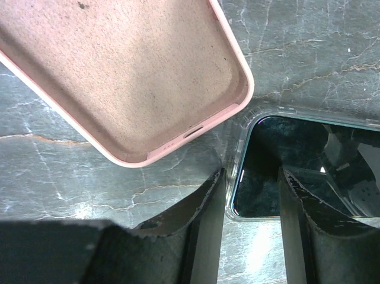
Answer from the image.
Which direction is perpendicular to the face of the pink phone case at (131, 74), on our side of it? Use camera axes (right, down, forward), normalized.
[0.12, 0.47, -0.88]
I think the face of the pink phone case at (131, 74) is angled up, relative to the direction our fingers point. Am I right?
yep
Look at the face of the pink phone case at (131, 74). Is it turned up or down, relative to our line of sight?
down
